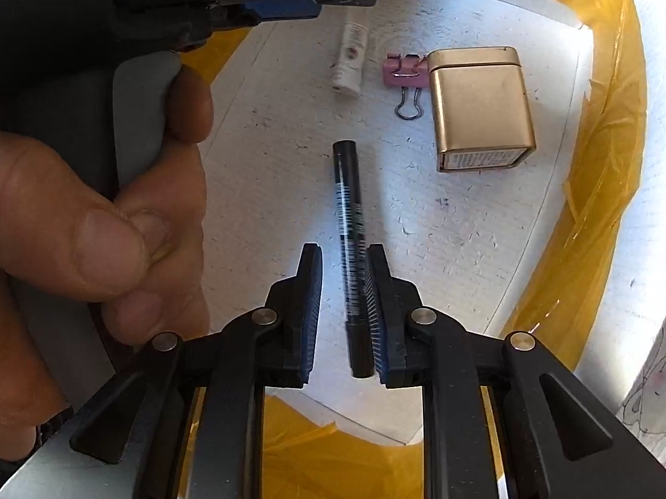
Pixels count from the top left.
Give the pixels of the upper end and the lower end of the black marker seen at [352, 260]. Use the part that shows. [344, 140] and [360, 378]
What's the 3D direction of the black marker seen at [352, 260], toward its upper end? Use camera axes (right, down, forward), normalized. [-0.06, -1.00, -0.04]
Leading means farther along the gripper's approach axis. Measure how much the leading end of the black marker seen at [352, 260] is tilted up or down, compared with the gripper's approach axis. 63 degrees up.
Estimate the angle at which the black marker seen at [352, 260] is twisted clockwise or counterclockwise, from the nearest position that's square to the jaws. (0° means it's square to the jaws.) 4 degrees counterclockwise.
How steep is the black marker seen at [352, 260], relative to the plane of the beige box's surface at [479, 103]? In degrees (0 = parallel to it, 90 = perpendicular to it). 2 degrees.
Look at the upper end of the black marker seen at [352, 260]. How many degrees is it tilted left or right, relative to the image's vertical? 4 degrees left.
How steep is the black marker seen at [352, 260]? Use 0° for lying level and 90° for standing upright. 1 degree.
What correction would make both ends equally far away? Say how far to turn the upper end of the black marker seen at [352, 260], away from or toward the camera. Turn it 5 degrees away from the camera.
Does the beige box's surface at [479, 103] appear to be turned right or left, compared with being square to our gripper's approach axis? Left.
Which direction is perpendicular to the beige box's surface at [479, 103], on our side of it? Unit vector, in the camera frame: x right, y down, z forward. [-0.29, 0.09, -0.95]
